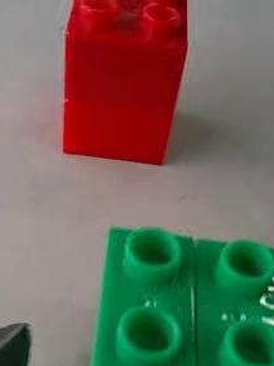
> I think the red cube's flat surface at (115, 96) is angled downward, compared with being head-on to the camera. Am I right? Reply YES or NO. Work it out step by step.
Normal (right, down, forward): x=-0.05, y=0.64, z=-0.77
Result: YES
